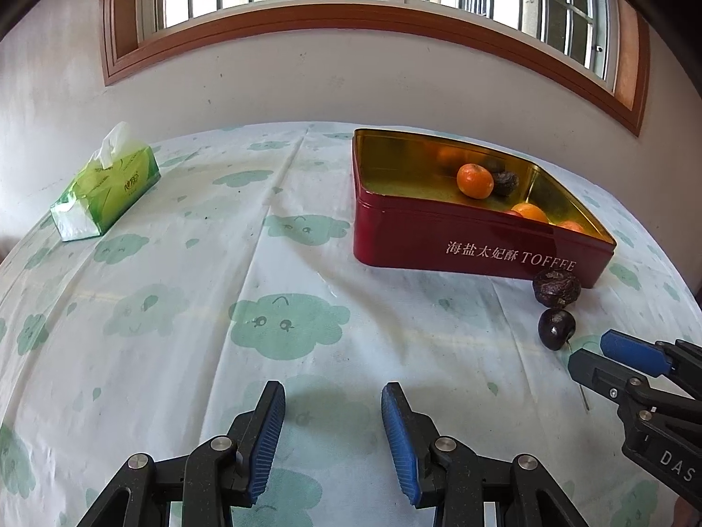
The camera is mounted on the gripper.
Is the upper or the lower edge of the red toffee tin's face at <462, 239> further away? the lower edge
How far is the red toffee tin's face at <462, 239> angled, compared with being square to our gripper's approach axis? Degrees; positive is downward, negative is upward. 34
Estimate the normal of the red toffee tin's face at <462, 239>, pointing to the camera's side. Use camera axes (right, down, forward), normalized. (0.00, 0.62, -0.78)
